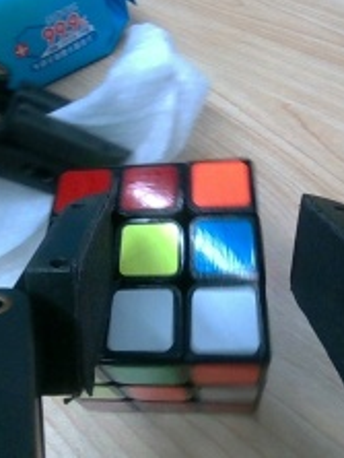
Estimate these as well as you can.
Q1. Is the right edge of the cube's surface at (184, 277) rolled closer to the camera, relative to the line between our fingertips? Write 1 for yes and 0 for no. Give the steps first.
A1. Normal (right, down, forward): x=-0.17, y=-0.47, z=-0.87
Line between the fingertips: x=1.00, y=0.00, z=0.03
Result: 1

